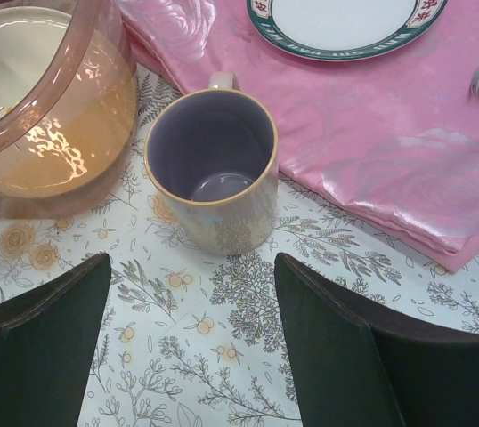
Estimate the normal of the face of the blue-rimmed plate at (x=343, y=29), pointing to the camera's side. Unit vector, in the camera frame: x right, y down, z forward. (-0.09, -0.39, -0.92)
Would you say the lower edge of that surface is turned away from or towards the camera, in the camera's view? towards the camera
